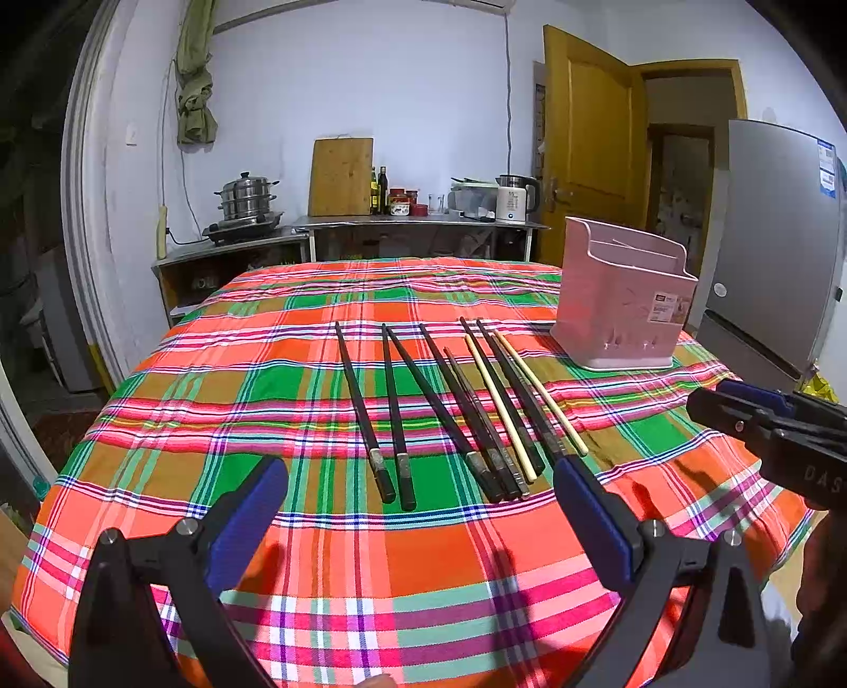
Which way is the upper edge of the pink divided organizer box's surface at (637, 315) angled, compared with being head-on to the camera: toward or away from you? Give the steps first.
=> Normal (right, down, forward): (0.04, 0.50, -0.87)
Result: Toward
